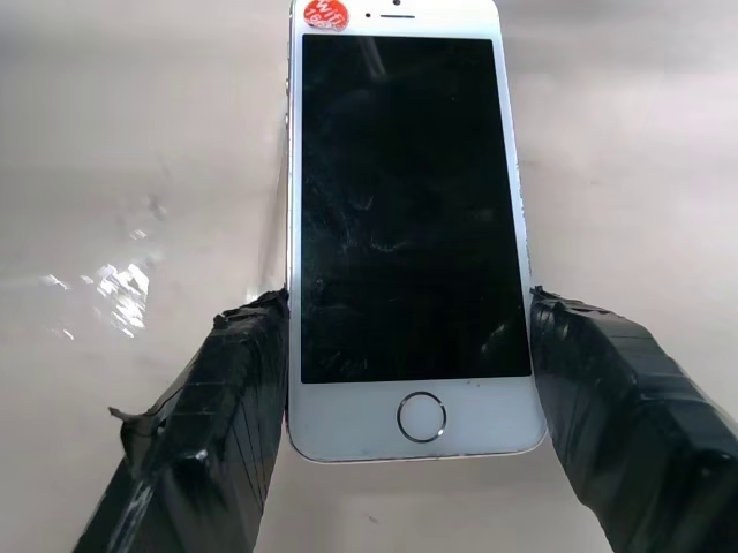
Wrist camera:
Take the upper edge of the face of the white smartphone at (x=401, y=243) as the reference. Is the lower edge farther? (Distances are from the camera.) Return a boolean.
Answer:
false
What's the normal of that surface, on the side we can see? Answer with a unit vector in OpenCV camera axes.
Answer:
x=0.07, y=-0.24, z=-0.97
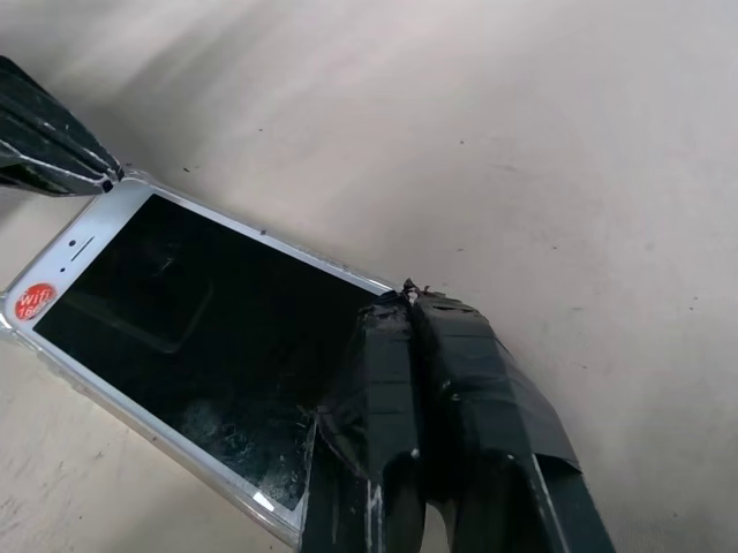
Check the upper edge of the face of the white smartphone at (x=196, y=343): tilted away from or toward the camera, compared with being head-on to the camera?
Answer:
away
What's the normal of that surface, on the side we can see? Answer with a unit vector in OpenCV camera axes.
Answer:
x=-0.15, y=-0.49, z=-0.86
